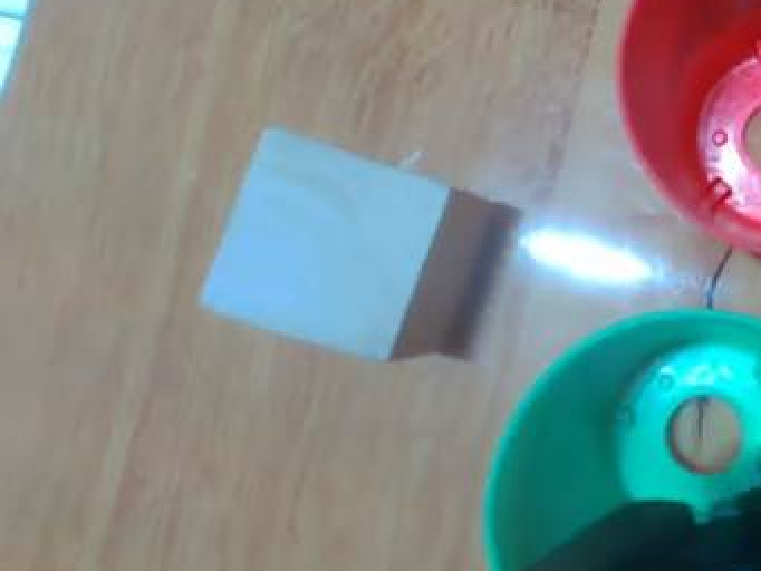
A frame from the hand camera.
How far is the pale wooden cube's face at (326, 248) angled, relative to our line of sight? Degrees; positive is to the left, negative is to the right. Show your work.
Normal (right, down, forward): (-0.31, -0.01, -0.95)
Result: 21
